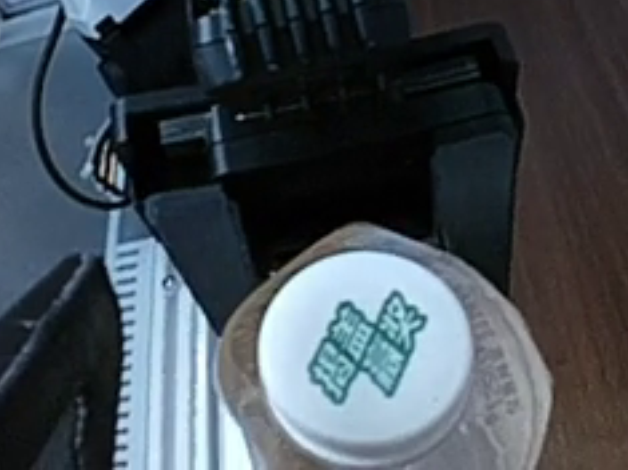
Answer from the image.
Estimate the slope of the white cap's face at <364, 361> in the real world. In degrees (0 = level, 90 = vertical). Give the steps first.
Normal (right, down, forward): (-0.10, -0.19, -0.98)
Up: (-0.35, -0.48, -0.81)
Result: 24°

